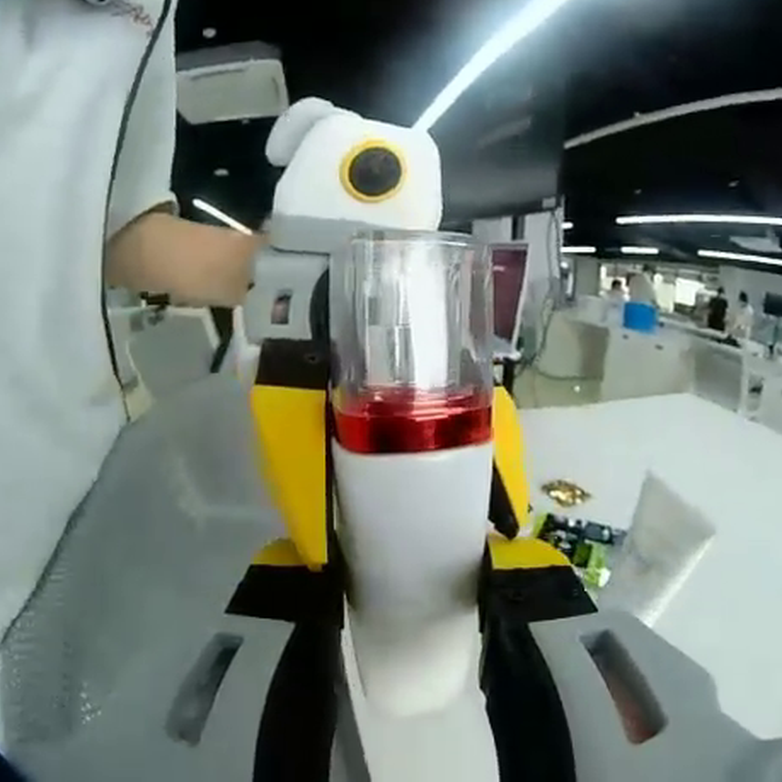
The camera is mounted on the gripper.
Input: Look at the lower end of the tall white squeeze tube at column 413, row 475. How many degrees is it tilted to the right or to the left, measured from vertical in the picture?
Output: to the right by 2°
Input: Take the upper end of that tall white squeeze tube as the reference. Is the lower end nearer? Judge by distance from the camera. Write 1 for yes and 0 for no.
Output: 0
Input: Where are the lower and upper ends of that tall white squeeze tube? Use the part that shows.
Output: column 420, row 714 and column 406, row 231
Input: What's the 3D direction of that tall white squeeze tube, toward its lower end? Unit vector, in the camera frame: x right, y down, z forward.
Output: x=0.04, y=0.99, z=0.17
